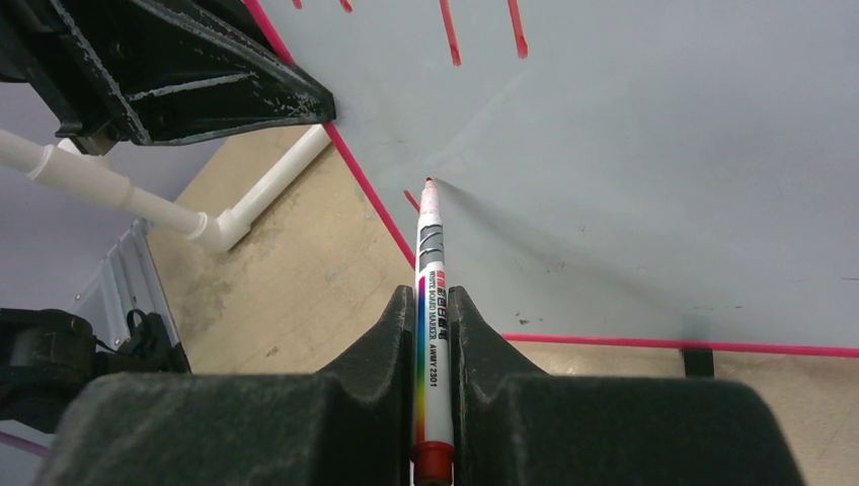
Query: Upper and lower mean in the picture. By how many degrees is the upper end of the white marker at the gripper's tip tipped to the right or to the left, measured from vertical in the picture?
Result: 1° left
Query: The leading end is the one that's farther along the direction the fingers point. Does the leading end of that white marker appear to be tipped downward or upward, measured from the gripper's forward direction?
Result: down
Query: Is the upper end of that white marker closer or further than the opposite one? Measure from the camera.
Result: further
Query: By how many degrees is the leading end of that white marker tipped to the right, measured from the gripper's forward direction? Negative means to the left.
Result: -1
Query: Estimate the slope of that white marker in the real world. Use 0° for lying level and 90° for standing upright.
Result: 25°
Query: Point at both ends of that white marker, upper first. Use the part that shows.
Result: (429,177) and (434,485)
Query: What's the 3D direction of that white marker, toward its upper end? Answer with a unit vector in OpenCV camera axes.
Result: (-0.01, -0.55, 0.84)
